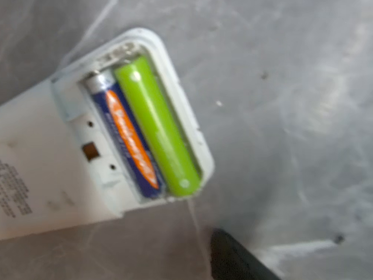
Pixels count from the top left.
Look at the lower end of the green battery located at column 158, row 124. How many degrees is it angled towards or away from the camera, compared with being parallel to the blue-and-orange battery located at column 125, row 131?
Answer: 0°
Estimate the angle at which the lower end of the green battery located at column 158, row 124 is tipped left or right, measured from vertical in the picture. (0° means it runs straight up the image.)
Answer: right by 24°
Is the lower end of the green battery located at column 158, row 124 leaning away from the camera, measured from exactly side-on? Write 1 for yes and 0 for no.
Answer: 1
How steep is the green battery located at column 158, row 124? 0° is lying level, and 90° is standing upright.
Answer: 2°
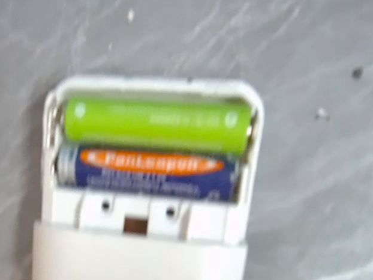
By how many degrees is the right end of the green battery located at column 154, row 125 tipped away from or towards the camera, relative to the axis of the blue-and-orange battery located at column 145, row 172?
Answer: away by 1°
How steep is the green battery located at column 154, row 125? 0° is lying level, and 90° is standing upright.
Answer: 0°
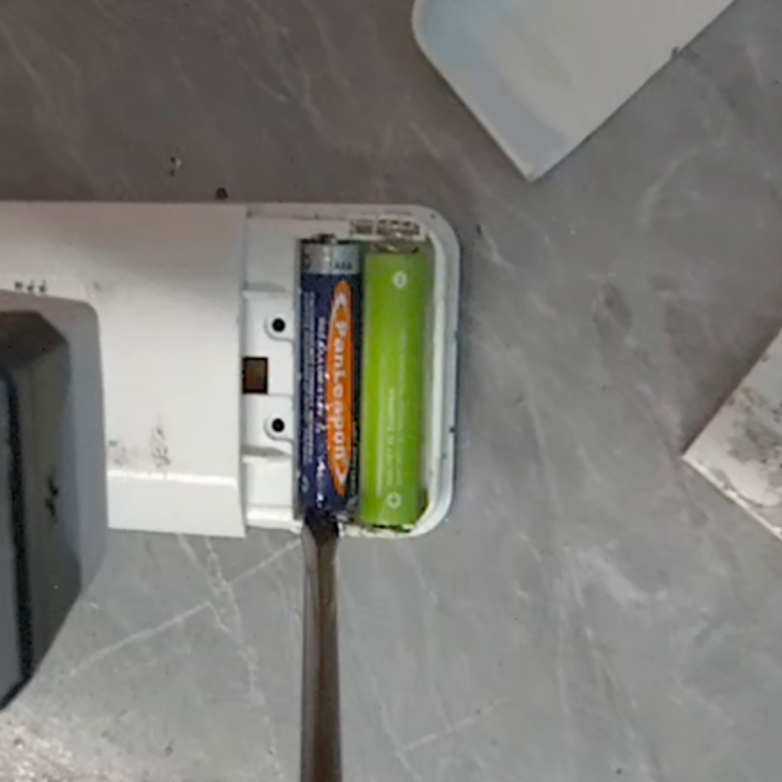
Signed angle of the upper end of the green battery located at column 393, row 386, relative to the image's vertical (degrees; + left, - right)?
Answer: -1
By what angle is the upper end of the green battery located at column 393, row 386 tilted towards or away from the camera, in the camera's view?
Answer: towards by 3°
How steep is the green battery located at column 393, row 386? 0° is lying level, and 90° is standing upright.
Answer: 3°
